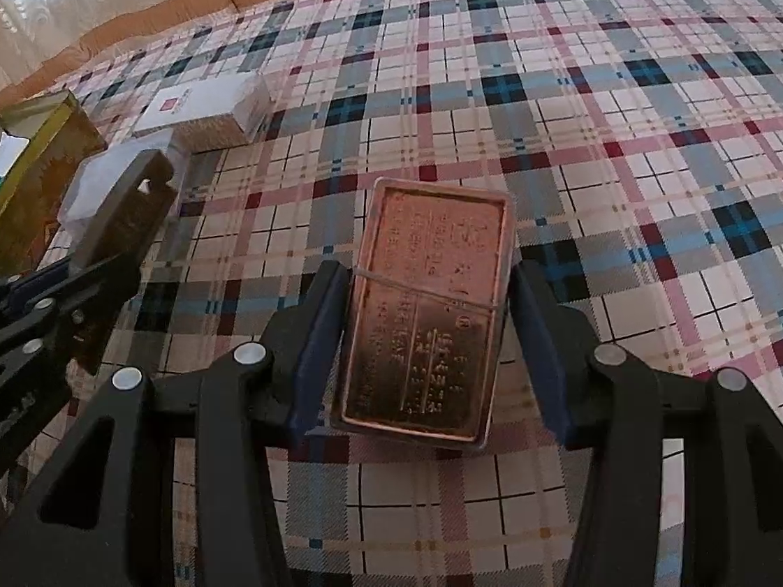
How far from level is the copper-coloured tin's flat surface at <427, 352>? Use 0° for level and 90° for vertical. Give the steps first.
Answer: Normal (right, down, forward): [-0.06, -0.14, -0.99]
Up: [-0.22, -0.44, -0.87]
Result: 21 degrees
